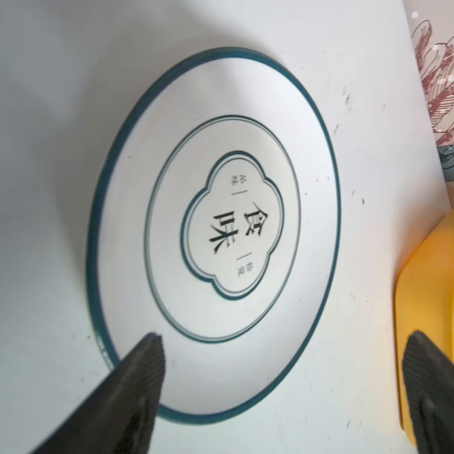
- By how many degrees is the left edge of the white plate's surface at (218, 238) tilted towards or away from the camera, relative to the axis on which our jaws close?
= Towards by 51°.
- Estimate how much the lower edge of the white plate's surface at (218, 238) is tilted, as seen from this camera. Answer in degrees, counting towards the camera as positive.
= -10
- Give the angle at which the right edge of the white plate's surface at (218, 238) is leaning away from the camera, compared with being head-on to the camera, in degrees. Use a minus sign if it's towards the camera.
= 41
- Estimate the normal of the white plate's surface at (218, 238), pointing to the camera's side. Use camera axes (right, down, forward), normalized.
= x=0.66, y=0.11, z=-0.74
